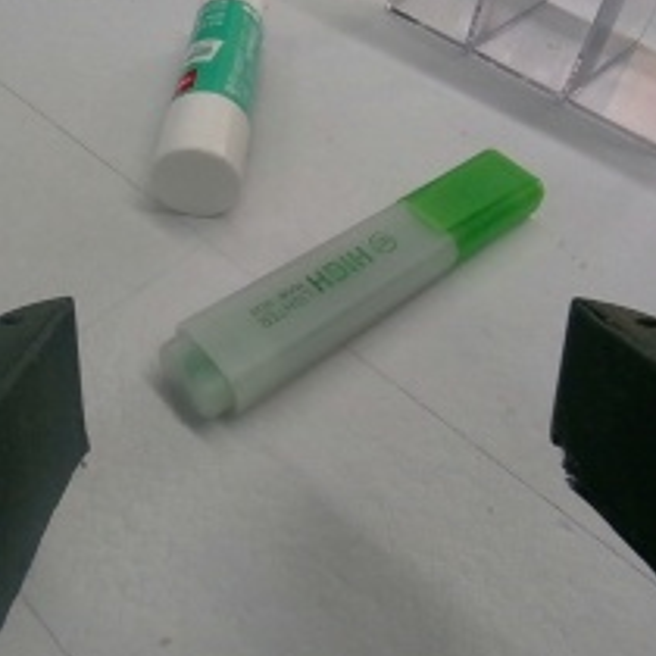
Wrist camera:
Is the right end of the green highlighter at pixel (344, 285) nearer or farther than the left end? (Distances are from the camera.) Farther.
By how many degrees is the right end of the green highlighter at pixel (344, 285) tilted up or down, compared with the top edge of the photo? 32° up.
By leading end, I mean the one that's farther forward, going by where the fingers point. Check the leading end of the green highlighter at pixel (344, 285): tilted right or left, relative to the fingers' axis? Right.
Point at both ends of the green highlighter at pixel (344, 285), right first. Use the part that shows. (532, 169) and (168, 393)
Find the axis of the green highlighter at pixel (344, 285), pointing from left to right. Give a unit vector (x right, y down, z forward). [0.74, -0.48, 0.47]
